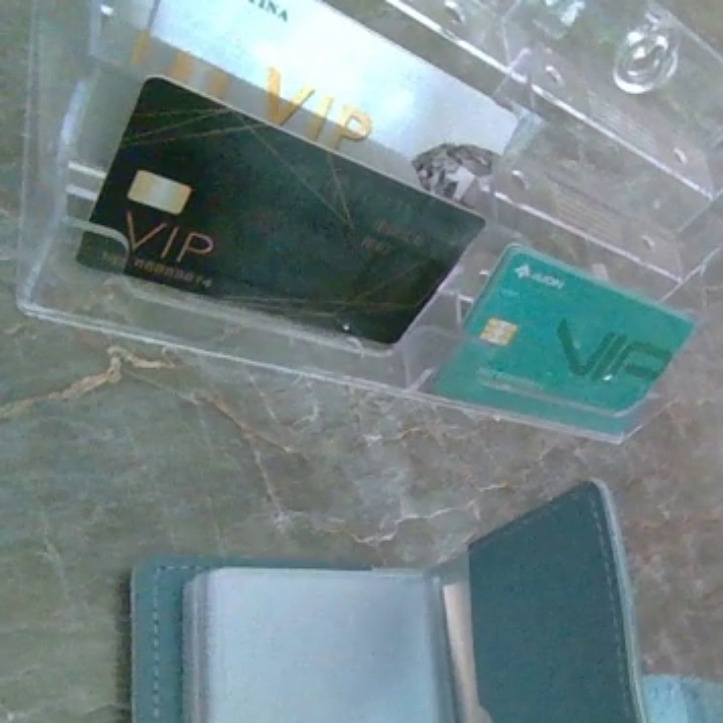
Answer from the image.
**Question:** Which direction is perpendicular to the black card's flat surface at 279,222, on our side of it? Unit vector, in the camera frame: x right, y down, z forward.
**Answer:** (0.18, 0.71, -0.68)

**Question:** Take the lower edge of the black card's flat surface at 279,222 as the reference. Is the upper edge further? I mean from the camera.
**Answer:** no

